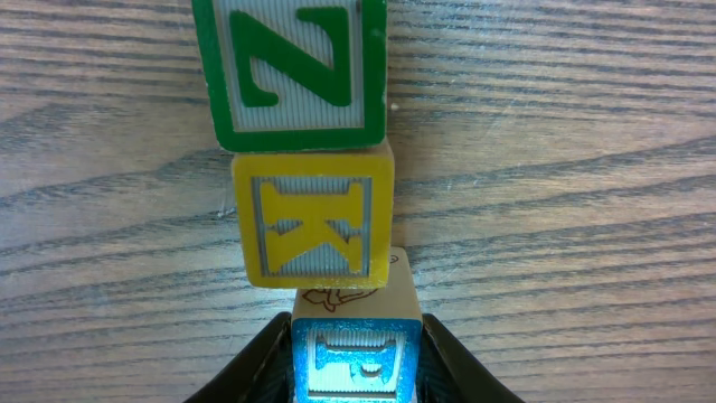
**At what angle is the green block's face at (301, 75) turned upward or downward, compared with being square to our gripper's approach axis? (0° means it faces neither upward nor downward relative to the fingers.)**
0°.

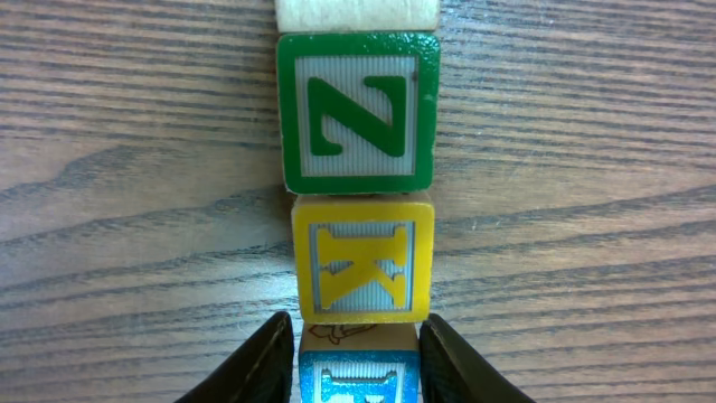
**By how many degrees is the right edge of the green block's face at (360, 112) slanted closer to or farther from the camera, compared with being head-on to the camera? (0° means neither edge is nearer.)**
1° farther.

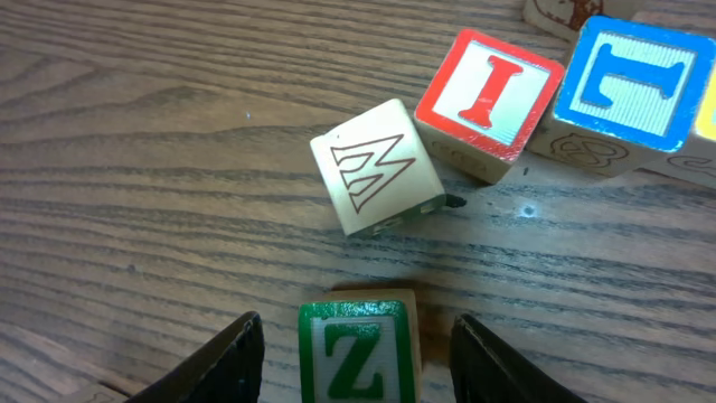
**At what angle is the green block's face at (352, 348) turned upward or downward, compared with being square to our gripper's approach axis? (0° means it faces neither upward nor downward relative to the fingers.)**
32° up.

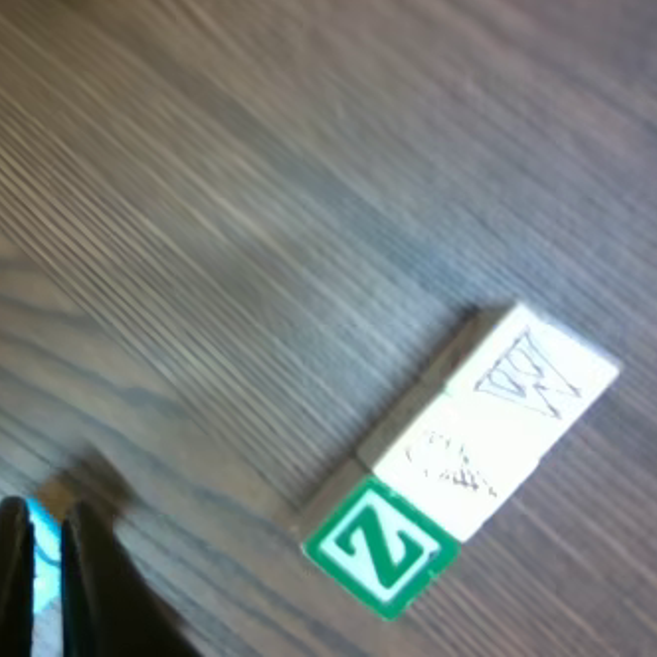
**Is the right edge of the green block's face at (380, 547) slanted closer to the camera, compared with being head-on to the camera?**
No.

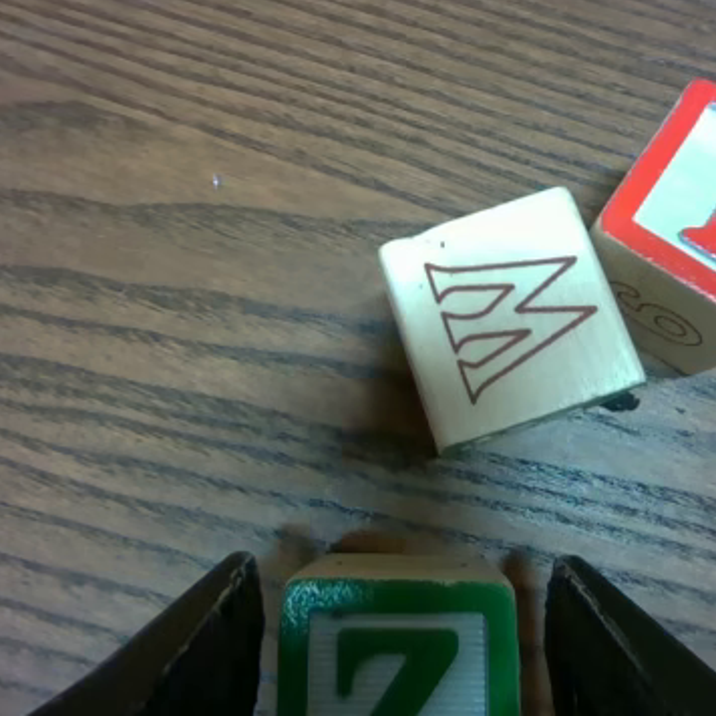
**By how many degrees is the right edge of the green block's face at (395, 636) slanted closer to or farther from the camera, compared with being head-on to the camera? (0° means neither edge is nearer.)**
2° closer.

